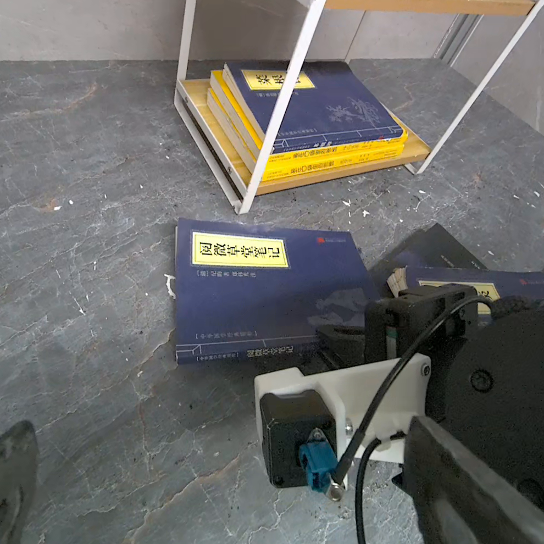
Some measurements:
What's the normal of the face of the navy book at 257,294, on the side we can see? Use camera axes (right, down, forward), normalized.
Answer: (0.25, -0.56, -0.79)
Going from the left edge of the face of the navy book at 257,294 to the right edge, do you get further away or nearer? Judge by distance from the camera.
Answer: Further away.
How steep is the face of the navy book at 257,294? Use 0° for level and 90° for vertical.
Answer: 3 deg.
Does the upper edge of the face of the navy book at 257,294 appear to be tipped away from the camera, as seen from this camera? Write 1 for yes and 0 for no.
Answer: 1
